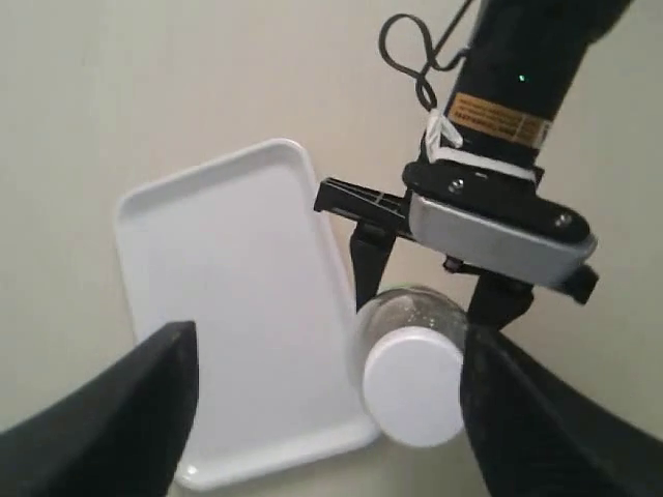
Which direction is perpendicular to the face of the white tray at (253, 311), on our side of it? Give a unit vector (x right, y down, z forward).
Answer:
(-0.22, -0.10, -0.97)
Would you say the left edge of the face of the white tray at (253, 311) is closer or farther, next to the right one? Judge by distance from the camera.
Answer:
farther
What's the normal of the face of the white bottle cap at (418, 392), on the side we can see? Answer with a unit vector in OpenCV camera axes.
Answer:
(-0.17, -0.17, -0.97)
